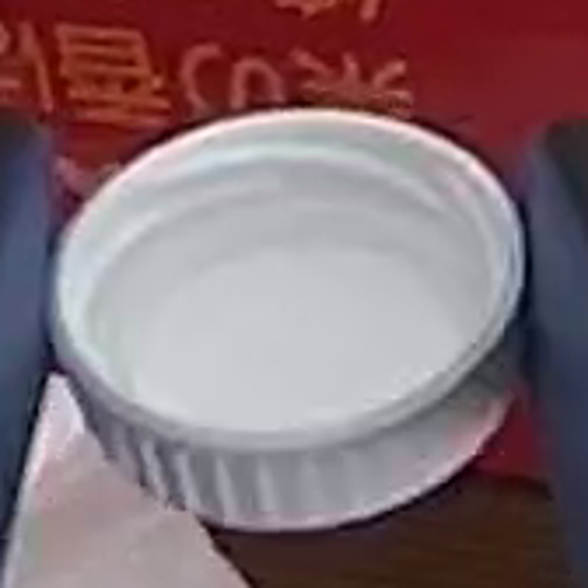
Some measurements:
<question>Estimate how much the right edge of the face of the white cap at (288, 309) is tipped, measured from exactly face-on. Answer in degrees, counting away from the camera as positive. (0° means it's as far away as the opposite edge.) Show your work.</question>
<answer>Normal (right, down, forward): x=-0.10, y=-0.60, z=-0.79
Result: -7</answer>
